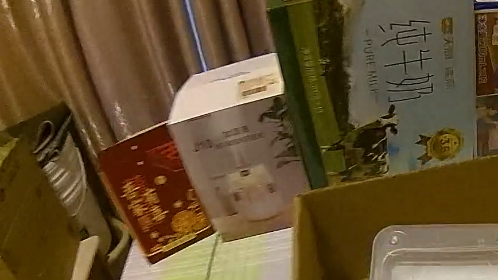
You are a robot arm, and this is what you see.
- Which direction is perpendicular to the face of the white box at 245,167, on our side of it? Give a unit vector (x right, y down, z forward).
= [-0.08, 0.52, -0.85]
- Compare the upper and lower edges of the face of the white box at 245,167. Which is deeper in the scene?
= Lower.
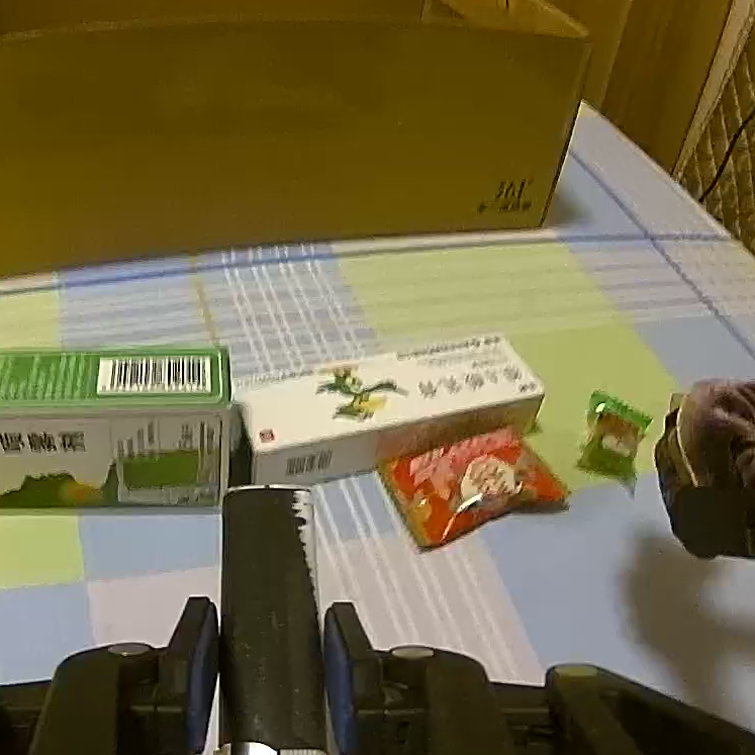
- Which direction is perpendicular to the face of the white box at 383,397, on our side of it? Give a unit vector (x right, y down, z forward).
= [0.17, -0.71, -0.68]
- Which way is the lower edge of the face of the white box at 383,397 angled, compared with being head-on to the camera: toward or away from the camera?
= Toward.
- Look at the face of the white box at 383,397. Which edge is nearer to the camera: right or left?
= Left.
